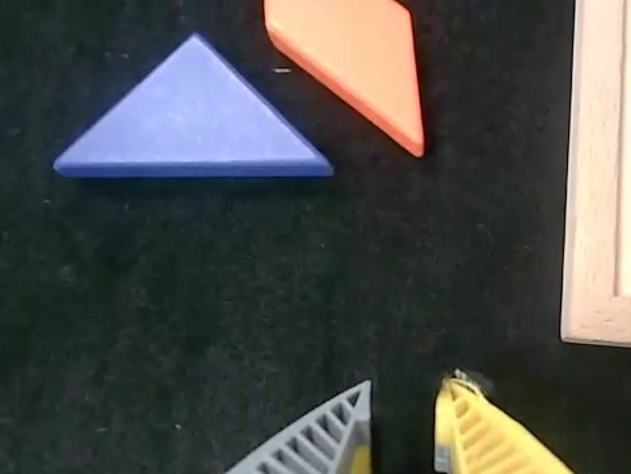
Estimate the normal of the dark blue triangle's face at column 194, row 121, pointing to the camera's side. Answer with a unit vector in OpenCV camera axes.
[-0.19, -0.21, -0.96]
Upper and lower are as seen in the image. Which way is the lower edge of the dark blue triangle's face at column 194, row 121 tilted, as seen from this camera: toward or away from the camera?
toward the camera
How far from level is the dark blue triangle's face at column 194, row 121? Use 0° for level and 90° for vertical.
1°
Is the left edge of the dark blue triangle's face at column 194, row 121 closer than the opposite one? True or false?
false
